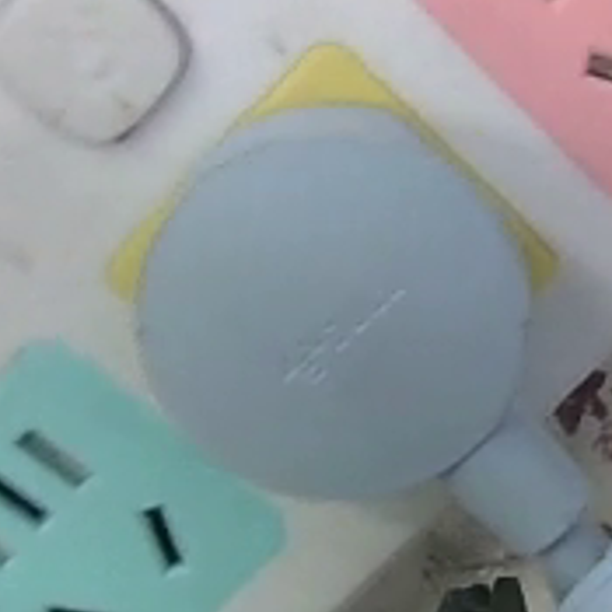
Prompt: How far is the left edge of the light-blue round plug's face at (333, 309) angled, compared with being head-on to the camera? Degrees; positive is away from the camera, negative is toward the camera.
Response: -2

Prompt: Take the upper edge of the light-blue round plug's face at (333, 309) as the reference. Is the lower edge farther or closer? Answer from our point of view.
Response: Farther.

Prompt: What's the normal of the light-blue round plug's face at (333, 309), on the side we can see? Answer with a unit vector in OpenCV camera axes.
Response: (0.02, 0.18, -0.98)

